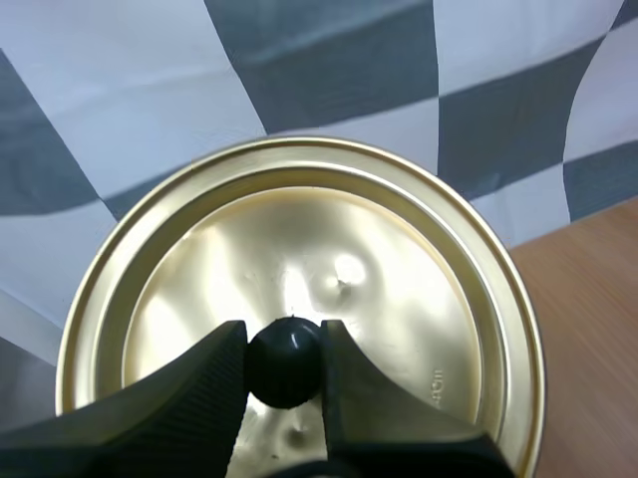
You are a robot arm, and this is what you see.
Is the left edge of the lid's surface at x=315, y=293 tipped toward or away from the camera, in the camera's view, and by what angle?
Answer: Away by 5°
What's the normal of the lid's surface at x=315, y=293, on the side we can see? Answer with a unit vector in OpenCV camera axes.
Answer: (-0.07, -0.22, -0.97)
